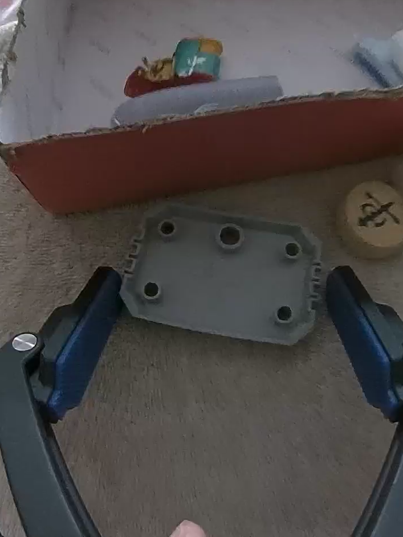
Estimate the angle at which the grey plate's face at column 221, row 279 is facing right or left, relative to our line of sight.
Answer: 0°
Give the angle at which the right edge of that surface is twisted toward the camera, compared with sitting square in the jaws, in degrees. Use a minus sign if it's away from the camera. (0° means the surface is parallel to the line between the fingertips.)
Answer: 0
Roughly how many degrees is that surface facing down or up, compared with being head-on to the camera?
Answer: up by 15°
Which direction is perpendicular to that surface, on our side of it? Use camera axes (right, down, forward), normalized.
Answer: [-0.05, -0.29, -0.96]
